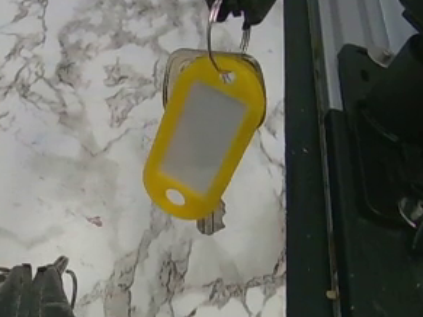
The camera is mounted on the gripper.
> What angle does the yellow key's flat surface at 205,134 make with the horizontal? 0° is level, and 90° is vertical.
81 degrees
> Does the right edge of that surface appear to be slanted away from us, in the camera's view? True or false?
false
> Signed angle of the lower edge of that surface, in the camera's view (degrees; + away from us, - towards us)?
22
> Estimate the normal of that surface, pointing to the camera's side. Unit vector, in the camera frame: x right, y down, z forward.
[-0.31, 0.39, -0.87]
